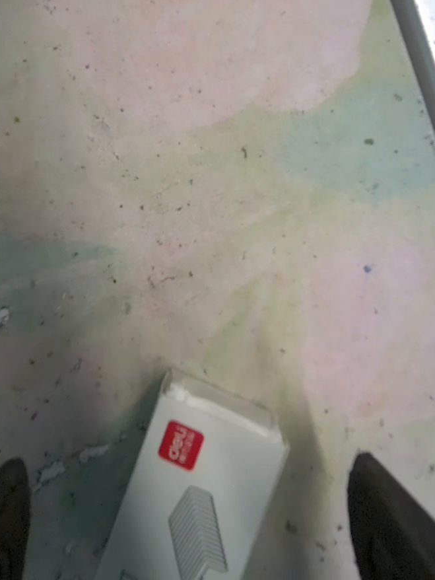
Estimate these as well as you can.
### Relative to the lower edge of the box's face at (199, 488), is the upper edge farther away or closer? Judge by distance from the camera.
Closer

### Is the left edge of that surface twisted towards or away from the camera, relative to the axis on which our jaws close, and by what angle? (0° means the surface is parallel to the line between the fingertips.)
Away from the camera by 5 deg

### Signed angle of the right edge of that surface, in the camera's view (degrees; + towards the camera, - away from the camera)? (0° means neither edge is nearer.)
3

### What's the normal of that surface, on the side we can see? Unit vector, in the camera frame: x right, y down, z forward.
x=0.00, y=0.20, z=-0.98

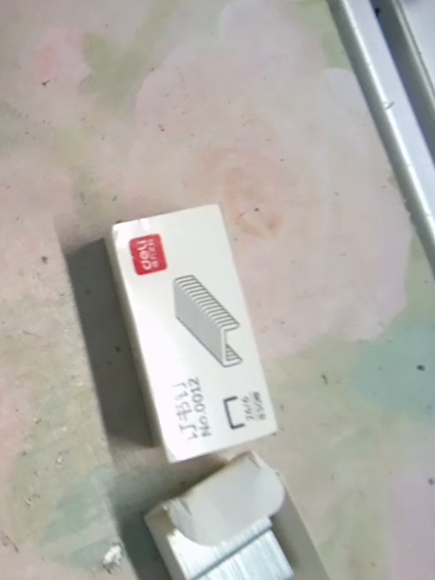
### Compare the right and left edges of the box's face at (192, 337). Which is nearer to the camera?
The left edge

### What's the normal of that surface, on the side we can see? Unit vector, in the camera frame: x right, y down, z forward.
x=0.59, y=-0.15, z=-0.80

